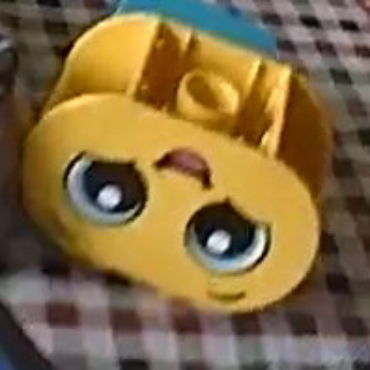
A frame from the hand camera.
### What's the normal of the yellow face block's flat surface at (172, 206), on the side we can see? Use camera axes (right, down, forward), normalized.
[-0.14, 0.55, -0.83]

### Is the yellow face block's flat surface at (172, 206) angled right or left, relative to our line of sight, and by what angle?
11 deg left

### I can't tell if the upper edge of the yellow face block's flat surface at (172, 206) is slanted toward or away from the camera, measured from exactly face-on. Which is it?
Toward

